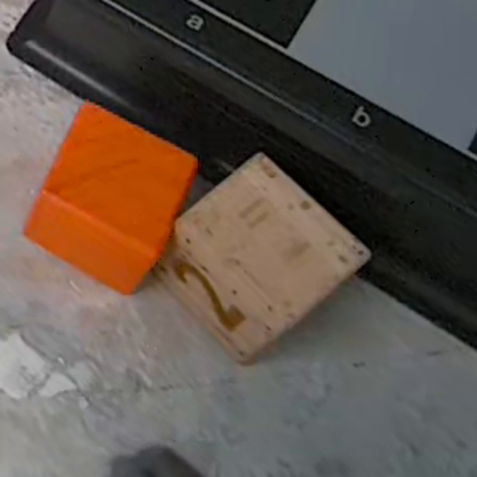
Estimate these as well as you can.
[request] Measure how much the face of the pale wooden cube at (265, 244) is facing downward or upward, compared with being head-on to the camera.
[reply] 17° upward
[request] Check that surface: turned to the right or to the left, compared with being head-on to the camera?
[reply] to the right
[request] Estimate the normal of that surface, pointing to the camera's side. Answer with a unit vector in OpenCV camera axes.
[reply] (0.23, -0.28, -0.93)
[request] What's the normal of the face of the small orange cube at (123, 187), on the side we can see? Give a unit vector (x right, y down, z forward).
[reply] (0.25, -0.35, -0.90)
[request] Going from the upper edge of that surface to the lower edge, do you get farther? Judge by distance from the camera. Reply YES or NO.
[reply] NO
